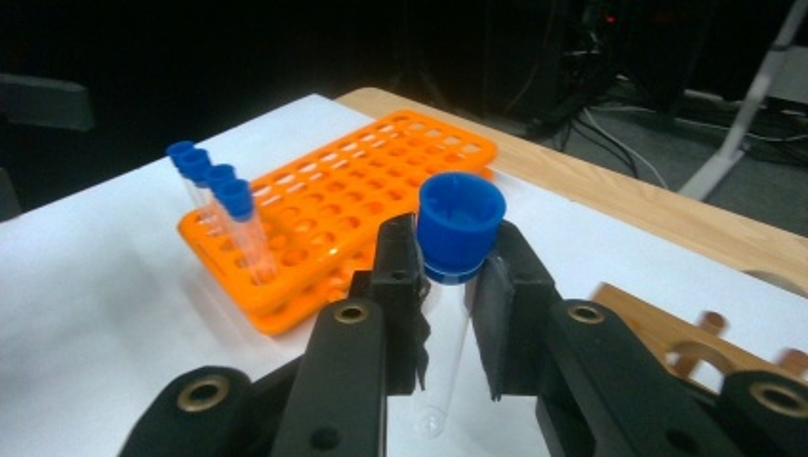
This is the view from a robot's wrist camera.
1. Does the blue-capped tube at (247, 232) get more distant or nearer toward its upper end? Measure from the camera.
Nearer.
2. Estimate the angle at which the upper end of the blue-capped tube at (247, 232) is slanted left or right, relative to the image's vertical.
Left by 20°.
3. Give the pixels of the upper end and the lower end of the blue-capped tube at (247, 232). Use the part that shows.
(228, 180) and (265, 282)
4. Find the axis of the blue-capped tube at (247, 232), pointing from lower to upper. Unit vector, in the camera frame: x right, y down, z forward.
x=-0.01, y=-0.73, z=-0.68
